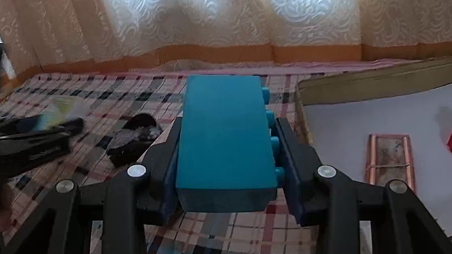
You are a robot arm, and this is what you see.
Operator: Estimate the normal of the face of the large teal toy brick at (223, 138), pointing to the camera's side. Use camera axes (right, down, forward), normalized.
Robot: x=0.02, y=-0.58, z=-0.82
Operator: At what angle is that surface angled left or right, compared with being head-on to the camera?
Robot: 1 deg right
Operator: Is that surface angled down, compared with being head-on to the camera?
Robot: nope
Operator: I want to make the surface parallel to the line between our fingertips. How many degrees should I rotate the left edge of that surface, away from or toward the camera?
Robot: turn it 2 deg away from the camera
